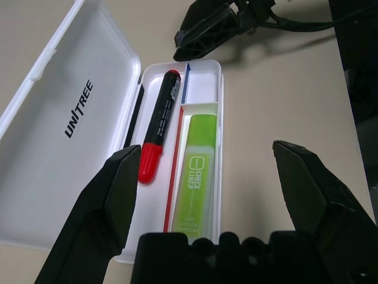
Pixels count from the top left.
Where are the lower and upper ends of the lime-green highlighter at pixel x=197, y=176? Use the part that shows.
x=189, y=242 and x=204, y=114

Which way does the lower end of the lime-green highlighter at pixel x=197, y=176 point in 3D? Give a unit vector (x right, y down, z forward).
x=-0.12, y=0.85, z=-0.51

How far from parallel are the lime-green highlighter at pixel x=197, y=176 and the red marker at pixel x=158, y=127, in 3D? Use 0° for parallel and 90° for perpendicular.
3 degrees

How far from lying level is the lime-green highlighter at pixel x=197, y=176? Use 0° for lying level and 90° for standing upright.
1 degree

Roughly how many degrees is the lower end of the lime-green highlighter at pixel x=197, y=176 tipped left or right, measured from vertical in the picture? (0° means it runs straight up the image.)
left by 6 degrees

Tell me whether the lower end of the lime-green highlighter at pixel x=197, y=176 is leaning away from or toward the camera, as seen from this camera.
toward the camera

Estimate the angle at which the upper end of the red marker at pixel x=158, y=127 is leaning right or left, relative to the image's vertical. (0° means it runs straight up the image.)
right by 16 degrees

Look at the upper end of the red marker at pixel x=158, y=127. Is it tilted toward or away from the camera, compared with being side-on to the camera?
away from the camera

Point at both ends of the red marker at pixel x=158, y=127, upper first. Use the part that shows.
x=174, y=70 and x=143, y=183

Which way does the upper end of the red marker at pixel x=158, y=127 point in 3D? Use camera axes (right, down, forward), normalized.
x=0.17, y=-0.86, z=0.48

